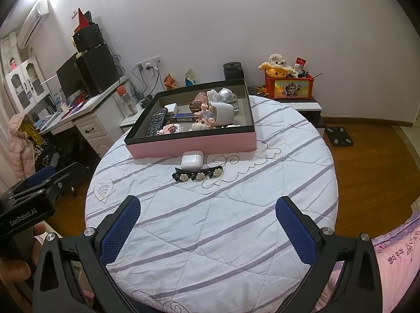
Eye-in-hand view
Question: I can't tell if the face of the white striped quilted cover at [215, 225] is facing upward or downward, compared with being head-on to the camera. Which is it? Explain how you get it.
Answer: Normal (right, down, forward): (-0.20, -0.67, -0.71)
Result: Upward

